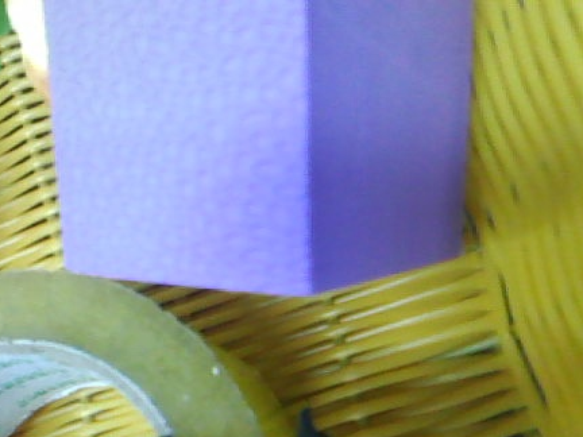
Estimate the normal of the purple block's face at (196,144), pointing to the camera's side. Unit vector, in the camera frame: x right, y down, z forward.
[-0.47, 0.06, -0.88]

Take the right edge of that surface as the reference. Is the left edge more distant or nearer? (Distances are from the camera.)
More distant.

